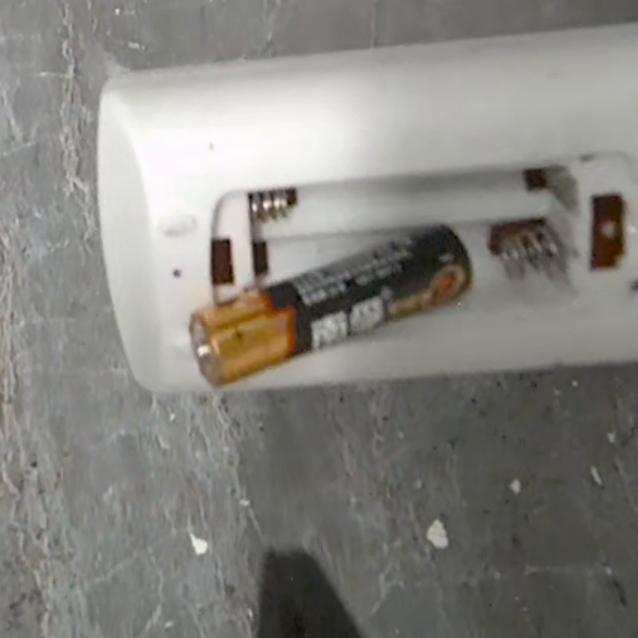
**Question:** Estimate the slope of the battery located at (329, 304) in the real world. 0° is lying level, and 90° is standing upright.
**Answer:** 5°.

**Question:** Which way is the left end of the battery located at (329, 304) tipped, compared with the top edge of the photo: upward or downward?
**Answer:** Downward.

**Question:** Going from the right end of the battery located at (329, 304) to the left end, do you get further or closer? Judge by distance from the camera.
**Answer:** Closer.

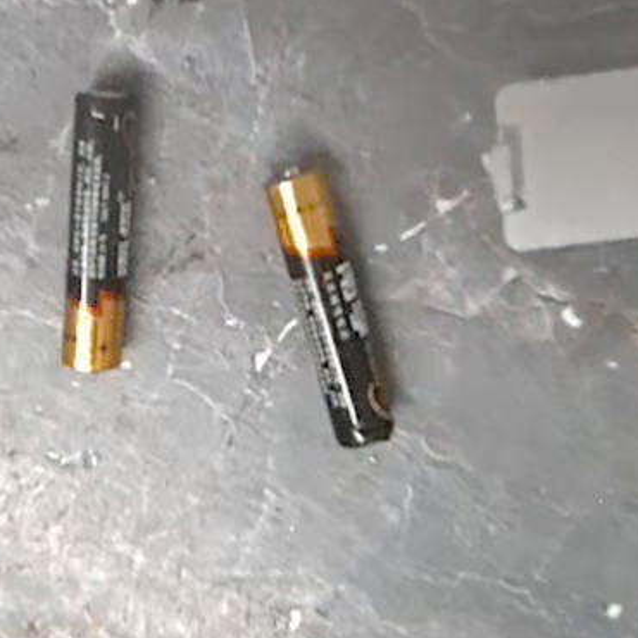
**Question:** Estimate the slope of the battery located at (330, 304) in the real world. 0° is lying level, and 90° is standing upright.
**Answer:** 3°.

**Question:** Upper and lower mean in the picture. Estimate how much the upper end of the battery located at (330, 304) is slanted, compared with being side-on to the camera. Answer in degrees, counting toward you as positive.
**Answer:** 11

